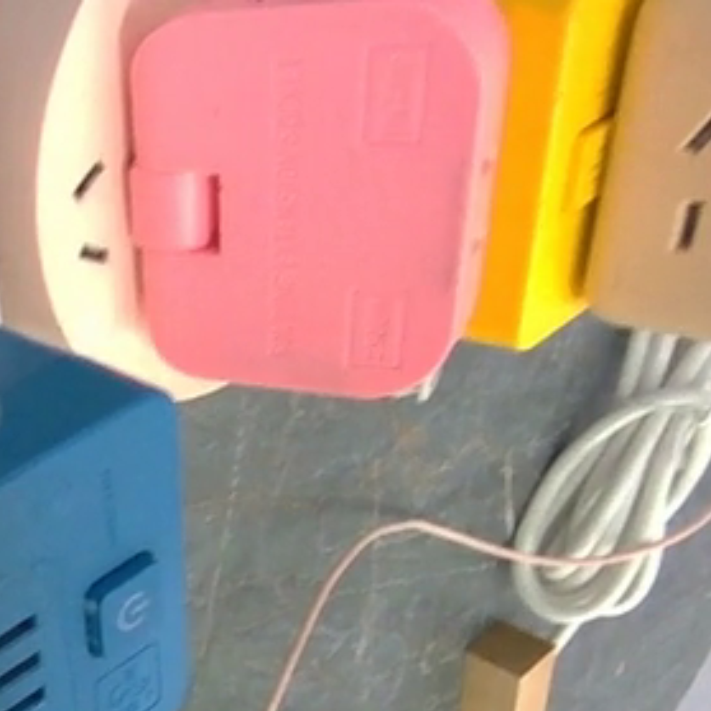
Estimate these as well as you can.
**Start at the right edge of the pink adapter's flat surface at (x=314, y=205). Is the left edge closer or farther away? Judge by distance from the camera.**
farther away

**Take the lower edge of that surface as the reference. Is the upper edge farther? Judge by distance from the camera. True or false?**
false

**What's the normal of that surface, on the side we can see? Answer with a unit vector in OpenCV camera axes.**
x=-0.29, y=0.45, z=-0.85

